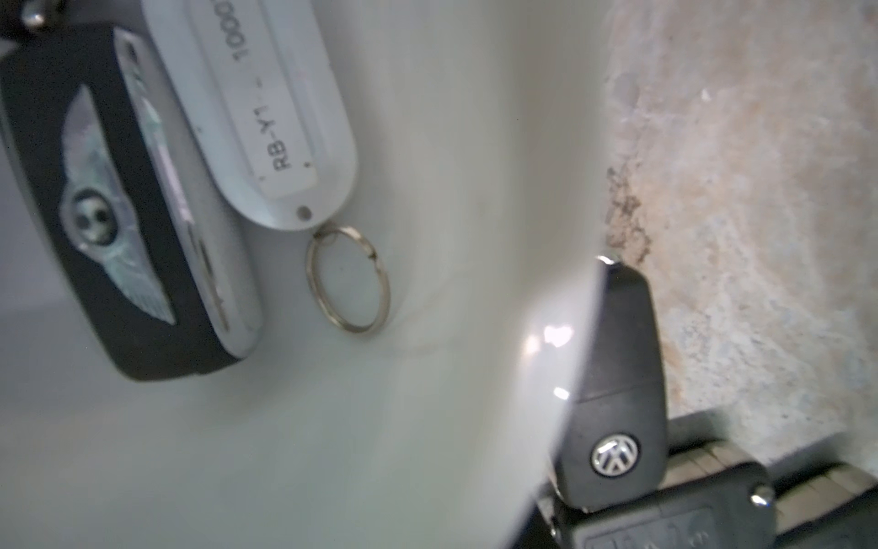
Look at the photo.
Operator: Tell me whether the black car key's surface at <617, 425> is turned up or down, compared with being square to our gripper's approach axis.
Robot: up
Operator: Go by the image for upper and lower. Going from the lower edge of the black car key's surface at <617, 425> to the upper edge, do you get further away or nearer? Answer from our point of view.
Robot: nearer
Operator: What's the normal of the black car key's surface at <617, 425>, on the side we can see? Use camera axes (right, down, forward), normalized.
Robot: x=0.07, y=0.18, z=-0.98
